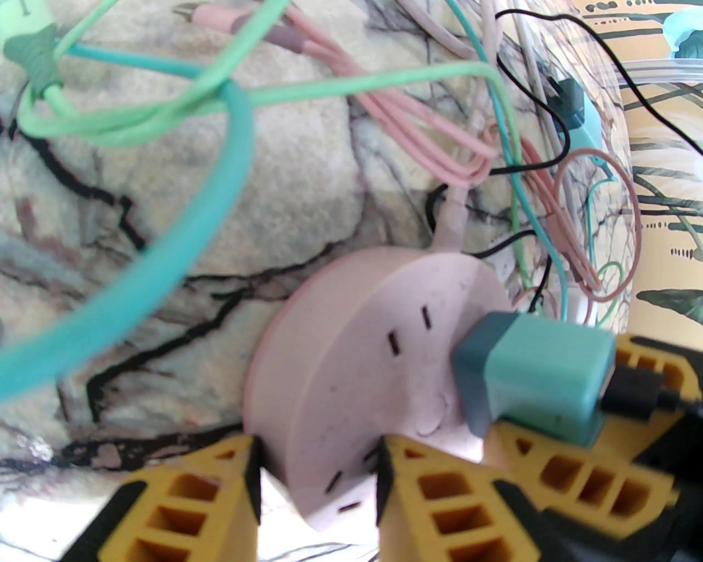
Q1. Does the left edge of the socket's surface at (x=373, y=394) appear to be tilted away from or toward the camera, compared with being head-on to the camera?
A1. Toward the camera.

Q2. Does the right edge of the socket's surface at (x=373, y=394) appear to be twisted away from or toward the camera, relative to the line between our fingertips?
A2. Away from the camera.

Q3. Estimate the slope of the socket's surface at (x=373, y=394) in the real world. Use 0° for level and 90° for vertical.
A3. 1 deg.

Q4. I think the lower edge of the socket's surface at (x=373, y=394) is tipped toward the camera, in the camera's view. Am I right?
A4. No.

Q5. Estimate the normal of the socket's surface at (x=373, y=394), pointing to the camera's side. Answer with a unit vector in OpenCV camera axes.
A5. x=0.57, y=0.12, z=-0.81

